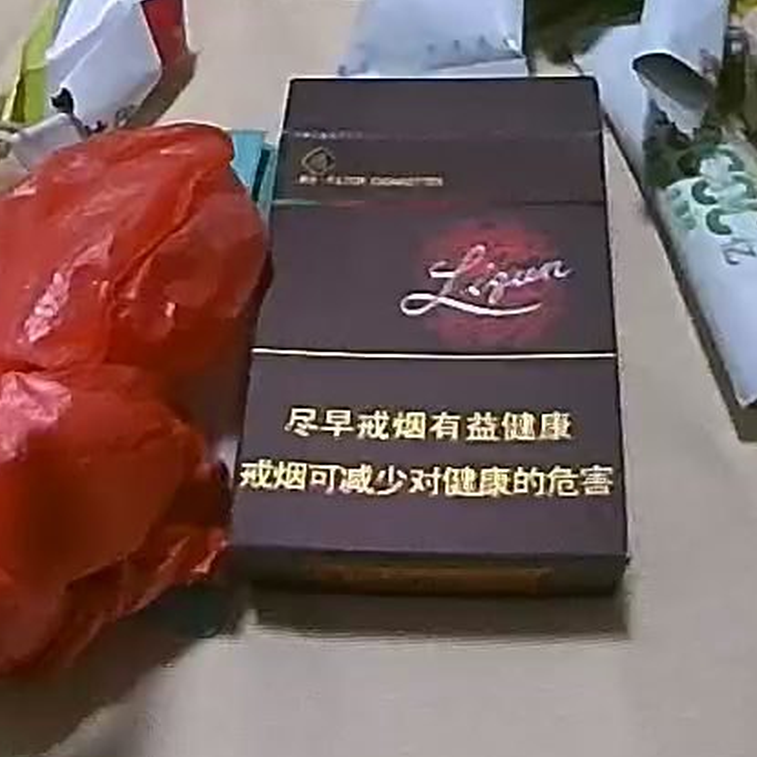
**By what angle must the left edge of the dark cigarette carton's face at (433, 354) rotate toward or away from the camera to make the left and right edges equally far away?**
Turn it 3 degrees toward the camera

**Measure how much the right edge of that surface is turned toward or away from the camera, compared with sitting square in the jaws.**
4 degrees toward the camera

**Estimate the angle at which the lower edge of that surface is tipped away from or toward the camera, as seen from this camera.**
27 degrees toward the camera

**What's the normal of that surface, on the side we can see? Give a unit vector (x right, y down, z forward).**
[-0.08, -0.43, -0.90]

